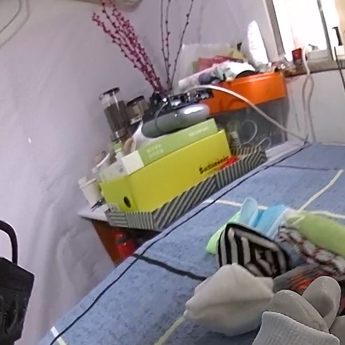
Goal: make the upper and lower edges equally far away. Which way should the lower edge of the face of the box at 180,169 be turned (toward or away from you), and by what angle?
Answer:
Turn it 3° away from me.
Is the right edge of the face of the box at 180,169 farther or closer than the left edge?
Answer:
Farther.
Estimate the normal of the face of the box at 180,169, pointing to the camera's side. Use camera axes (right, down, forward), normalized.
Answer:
x=0.57, y=-0.05, z=-0.82
